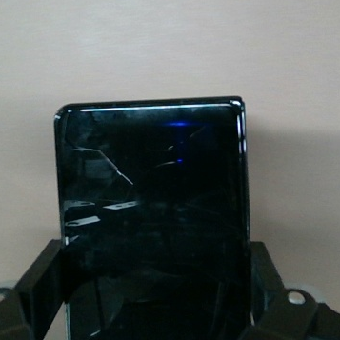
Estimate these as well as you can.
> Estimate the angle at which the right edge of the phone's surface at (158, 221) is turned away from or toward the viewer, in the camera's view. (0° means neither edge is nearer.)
toward by 7 degrees
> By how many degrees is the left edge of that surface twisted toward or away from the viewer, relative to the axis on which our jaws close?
away by 4 degrees
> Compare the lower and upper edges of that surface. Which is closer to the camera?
upper
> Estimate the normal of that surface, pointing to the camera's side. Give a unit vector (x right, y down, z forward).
[-0.10, 0.16, -0.98]
